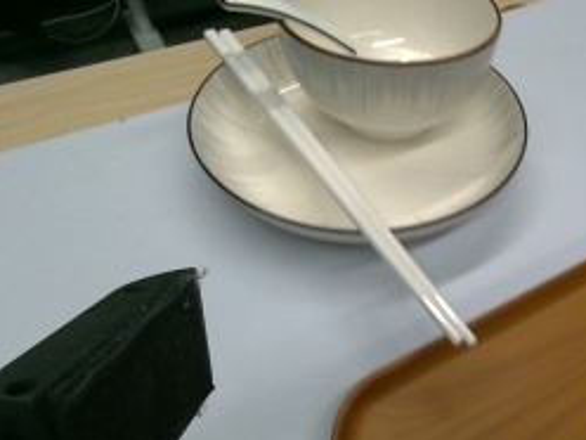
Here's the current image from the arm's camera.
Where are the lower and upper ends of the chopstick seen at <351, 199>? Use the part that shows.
<470, 348> and <211, 27>
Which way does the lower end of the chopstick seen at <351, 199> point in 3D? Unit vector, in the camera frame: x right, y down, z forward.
[0.44, 0.64, -0.63]
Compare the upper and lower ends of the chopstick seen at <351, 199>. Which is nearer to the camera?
lower
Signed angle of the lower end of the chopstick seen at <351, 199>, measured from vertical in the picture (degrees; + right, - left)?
39
